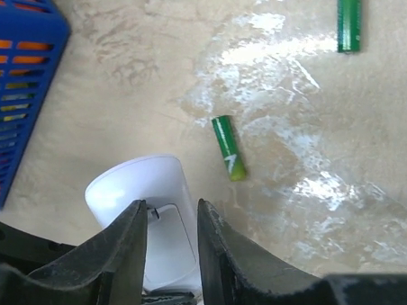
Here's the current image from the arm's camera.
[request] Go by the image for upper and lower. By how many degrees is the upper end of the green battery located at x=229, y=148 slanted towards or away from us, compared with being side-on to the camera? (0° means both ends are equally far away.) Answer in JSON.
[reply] {"direction": "away", "degrees": 2}
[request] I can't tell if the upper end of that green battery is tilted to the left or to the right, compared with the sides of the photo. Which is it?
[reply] Left
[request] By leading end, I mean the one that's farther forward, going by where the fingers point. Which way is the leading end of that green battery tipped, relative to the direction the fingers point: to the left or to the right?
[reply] Left
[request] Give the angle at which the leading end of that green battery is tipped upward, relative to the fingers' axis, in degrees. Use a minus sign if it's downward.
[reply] 38
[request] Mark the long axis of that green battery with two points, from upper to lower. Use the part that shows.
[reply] x=218, y=116 and x=240, y=180
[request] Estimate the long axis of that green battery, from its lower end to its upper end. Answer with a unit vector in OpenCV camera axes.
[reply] [-0.32, -0.95, 0.04]
